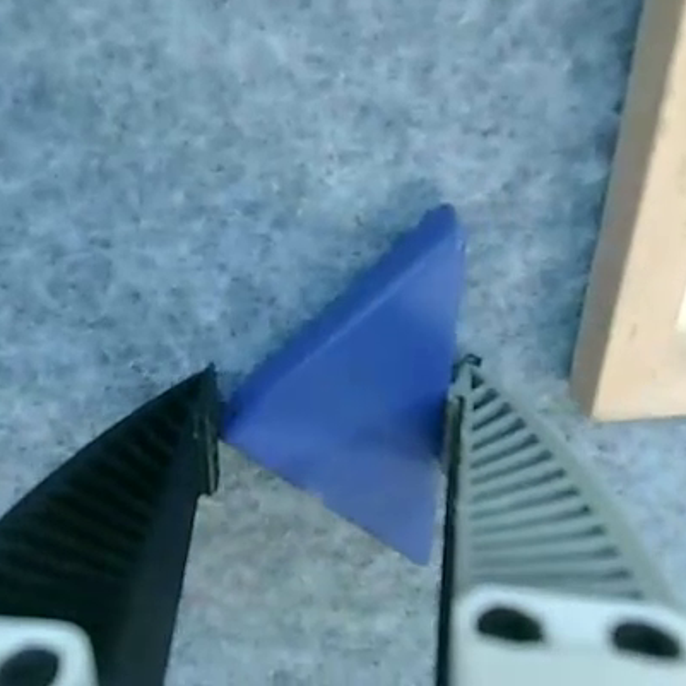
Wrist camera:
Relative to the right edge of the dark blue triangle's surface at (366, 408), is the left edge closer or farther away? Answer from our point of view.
closer
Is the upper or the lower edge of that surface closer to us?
the upper edge
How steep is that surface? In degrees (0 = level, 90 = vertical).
1 deg
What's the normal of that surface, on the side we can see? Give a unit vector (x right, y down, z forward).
x=0.15, y=0.61, z=-0.78
